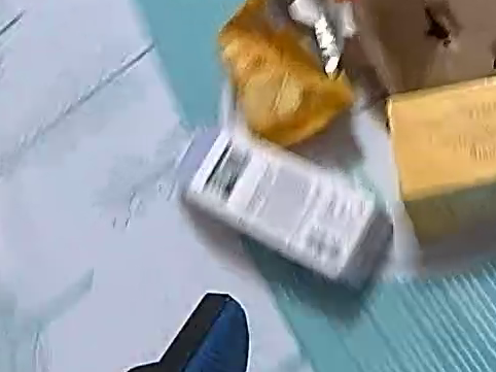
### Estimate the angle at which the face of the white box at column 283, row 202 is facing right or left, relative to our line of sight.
21° left.

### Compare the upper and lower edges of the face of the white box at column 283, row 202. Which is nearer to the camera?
The lower edge.

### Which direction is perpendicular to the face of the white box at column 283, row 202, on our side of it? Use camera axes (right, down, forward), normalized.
[-0.39, -0.33, -0.86]

